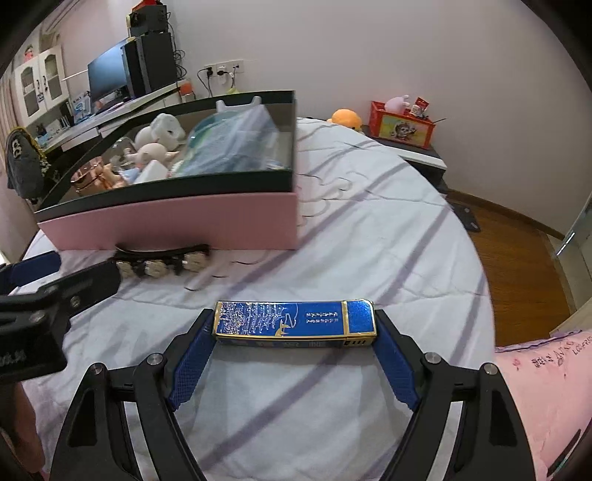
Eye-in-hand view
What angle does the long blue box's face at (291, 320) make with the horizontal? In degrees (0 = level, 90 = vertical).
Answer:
3 degrees
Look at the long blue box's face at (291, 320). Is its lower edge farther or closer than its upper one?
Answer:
closer
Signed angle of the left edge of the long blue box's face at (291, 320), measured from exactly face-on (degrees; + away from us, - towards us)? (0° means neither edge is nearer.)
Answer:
5
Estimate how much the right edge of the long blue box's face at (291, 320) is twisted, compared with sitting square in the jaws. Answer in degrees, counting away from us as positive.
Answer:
-5
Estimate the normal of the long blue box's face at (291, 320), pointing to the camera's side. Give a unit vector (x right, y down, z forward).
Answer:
(-0.06, -0.67, -0.74)
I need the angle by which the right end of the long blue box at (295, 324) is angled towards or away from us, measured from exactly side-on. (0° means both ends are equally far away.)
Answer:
4 degrees towards us
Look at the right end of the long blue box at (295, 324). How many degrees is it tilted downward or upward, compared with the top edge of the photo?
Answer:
0 degrees
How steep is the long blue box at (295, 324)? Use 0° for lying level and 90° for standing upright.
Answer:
3 degrees
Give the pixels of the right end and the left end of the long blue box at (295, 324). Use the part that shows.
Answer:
(378, 320) and (213, 321)
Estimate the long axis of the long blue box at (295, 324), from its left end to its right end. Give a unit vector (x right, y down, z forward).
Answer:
(1.00, -0.03, -0.05)
